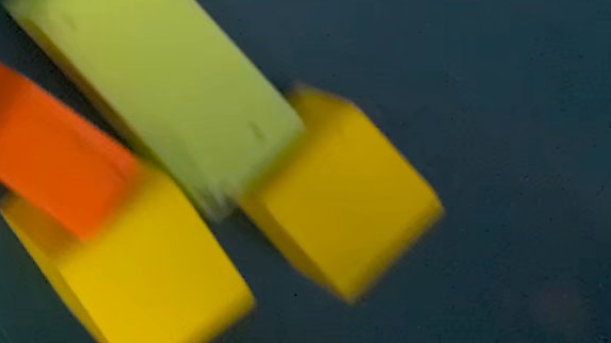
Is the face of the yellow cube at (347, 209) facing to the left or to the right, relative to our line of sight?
Right.
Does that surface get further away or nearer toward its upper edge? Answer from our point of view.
Nearer.
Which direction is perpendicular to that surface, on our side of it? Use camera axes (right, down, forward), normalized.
x=0.61, y=0.26, z=-0.75
